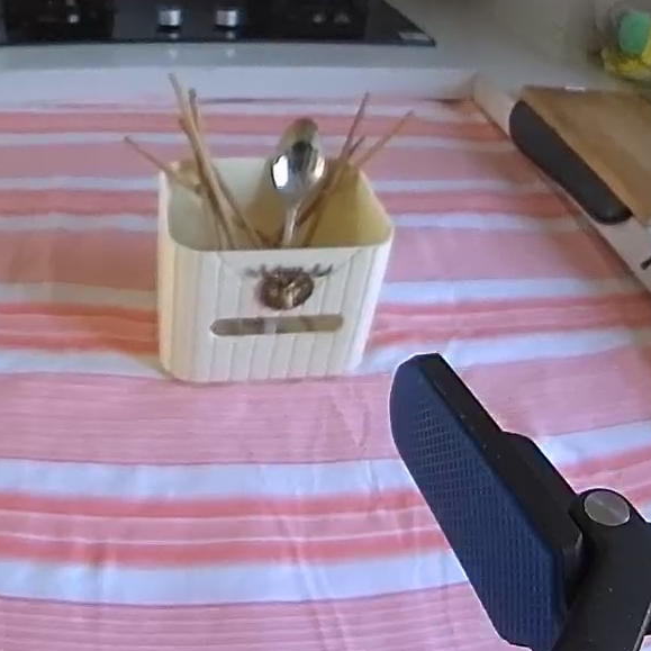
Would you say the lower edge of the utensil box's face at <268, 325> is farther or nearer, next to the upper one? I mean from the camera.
farther

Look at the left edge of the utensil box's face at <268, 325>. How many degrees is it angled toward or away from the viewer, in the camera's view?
12 degrees toward

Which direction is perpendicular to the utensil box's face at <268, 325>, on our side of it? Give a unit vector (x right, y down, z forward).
[0.22, 0.68, -0.70]

